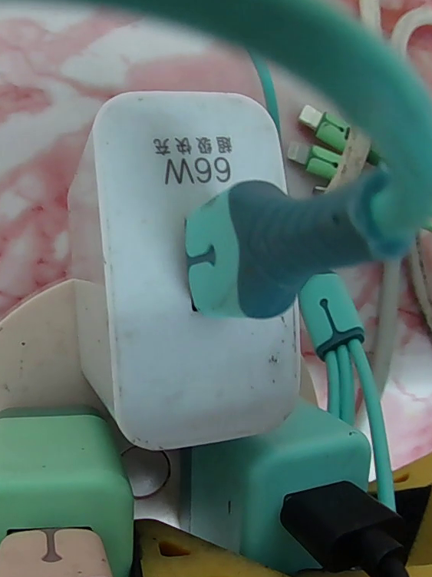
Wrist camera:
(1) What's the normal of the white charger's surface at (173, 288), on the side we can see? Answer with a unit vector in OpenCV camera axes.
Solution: (0.33, -0.02, -0.94)
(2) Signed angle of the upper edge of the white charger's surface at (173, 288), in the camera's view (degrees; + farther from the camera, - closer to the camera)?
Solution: 1
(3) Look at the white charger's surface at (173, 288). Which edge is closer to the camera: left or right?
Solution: the left edge
